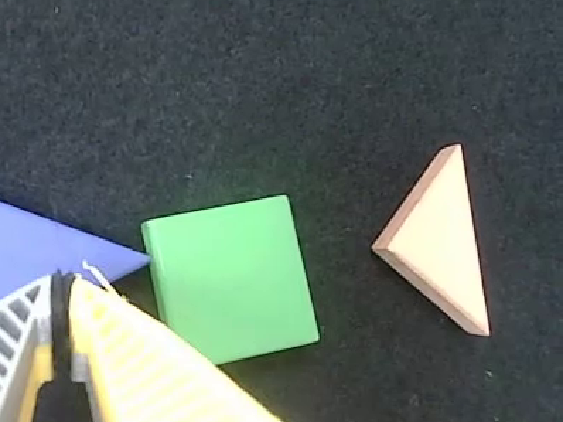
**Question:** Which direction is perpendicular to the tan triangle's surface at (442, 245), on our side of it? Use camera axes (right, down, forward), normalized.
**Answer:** [0.45, -0.07, -0.89]

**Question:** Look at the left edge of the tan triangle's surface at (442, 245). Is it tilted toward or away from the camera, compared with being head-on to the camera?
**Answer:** toward

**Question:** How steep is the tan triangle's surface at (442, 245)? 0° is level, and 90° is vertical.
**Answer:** 2°

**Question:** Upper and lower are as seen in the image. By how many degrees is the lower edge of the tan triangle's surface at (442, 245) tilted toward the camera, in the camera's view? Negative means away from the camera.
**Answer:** 2

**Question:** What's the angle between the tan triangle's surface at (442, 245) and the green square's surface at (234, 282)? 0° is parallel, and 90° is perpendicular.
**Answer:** 3°

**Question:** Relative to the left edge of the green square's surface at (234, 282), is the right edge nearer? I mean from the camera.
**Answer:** no

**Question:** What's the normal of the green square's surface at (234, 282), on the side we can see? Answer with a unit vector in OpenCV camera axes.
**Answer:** [0.41, -0.10, -0.91]

